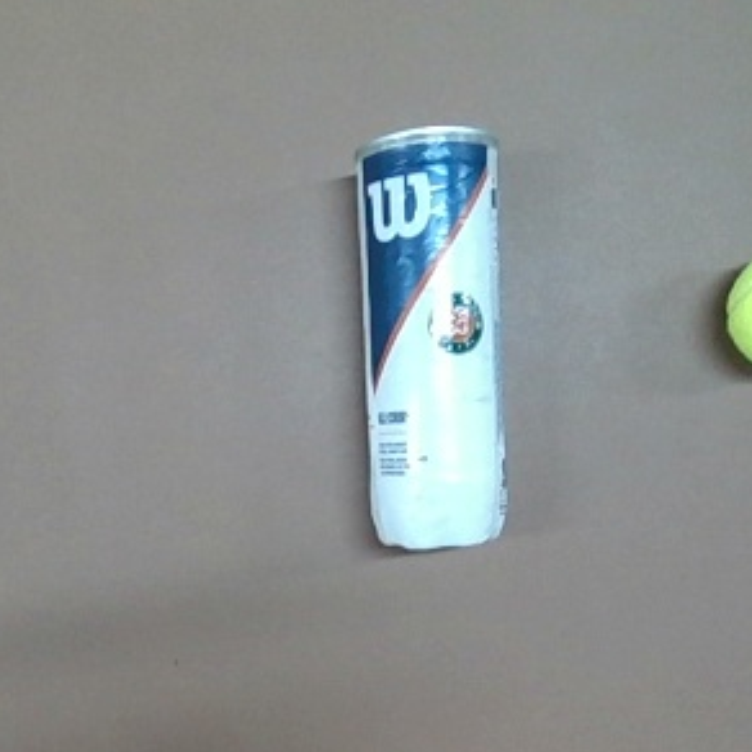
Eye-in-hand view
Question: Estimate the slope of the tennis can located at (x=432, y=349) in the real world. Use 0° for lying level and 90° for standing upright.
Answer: 1°

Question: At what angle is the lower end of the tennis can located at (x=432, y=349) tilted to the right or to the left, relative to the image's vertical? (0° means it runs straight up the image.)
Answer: 4° right

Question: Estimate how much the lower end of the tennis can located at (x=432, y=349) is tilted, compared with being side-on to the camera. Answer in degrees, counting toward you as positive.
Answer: 4

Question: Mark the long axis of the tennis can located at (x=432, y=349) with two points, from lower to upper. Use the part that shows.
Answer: (x=446, y=549) and (x=417, y=129)

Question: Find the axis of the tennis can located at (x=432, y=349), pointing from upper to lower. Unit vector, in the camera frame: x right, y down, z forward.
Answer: [0.09, 1.00, -0.04]

